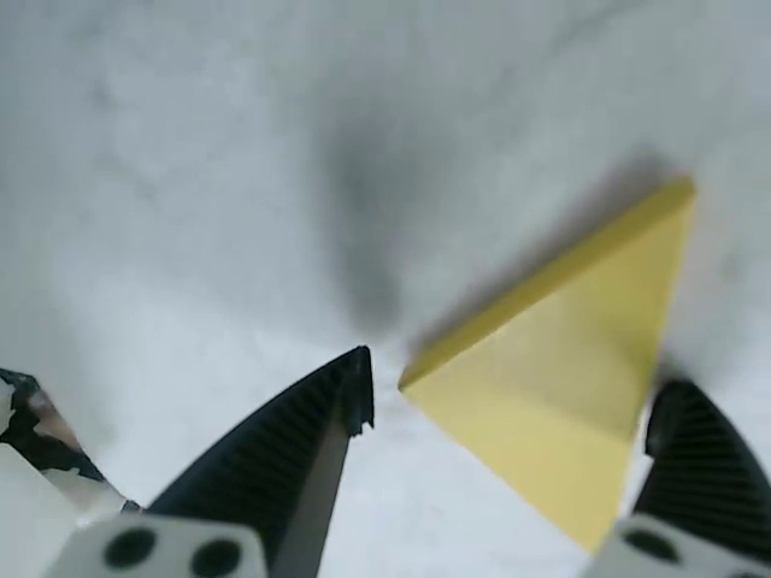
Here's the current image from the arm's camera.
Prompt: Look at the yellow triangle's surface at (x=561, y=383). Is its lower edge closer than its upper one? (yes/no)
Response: no

